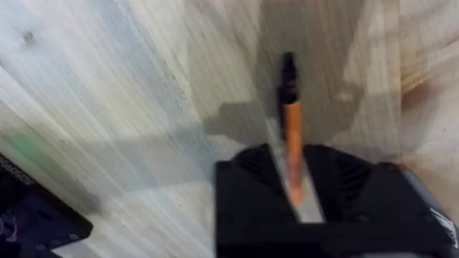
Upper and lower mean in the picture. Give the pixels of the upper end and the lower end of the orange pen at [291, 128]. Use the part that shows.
[286, 52] and [296, 204]
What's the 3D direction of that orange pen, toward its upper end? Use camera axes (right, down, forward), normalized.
x=-0.18, y=-0.85, z=-0.49
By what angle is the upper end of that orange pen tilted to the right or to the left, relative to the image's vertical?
4° left
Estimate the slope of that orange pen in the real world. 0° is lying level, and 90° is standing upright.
7°
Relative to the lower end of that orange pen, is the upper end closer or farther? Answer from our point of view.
closer
